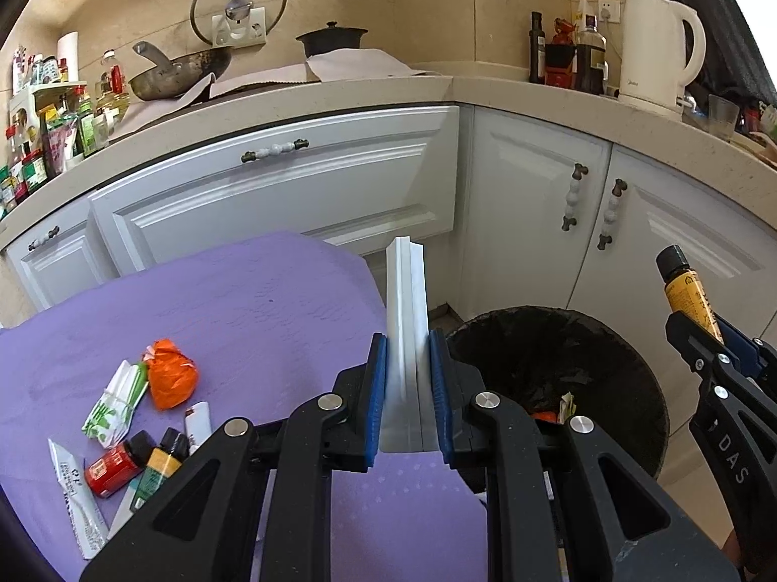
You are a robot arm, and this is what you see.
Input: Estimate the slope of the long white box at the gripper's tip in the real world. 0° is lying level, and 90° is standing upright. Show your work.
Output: Ends: lower [409, 453]; upper [404, 236]
Axis, upper to lower (right, down, forward): x=-0.02, y=0.80, z=-0.60
Up: x=-0.06, y=-0.77, z=-0.64
Result: 14 deg
